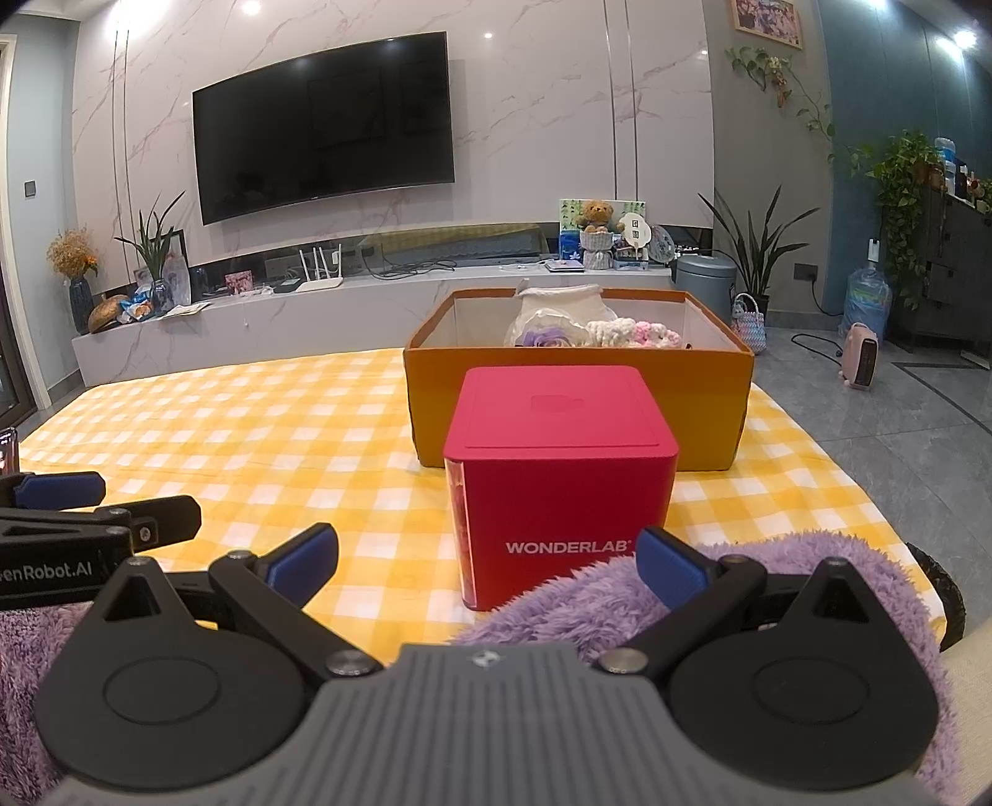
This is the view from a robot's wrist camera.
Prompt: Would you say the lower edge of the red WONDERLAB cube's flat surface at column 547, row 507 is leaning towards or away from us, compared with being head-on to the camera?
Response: away

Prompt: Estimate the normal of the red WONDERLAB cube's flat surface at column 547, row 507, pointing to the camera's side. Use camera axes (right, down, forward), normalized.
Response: (-0.06, 0.43, -0.90)

